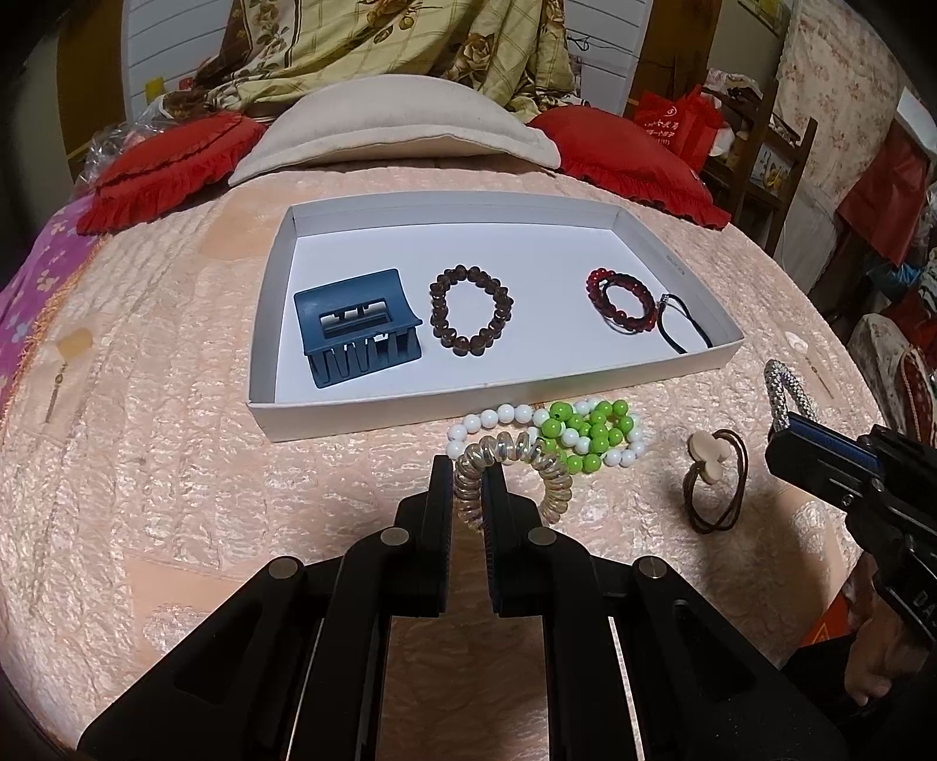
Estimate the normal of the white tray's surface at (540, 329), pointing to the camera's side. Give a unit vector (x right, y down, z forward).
(0.13, -0.61, -0.78)

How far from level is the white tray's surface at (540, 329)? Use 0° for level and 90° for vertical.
0°

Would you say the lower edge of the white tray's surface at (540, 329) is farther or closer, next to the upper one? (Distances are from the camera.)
closer

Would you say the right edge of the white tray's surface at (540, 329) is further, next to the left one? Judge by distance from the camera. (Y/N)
Y

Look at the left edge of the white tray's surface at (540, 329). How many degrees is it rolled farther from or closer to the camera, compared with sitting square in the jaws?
closer to the camera by 6°

